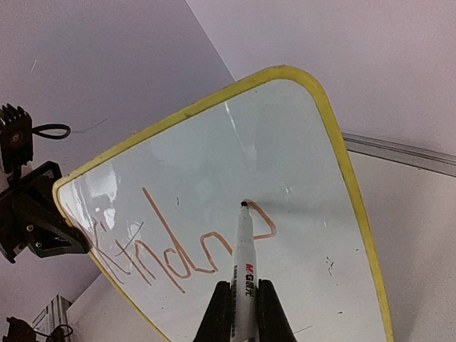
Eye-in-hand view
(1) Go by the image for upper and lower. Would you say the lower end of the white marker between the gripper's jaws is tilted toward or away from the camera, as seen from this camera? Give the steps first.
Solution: Ends: lower column 243, row 341; upper column 245, row 202
Axis, upper to lower (right, down, forward): x=-0.07, y=0.39, z=-0.92
Result: toward
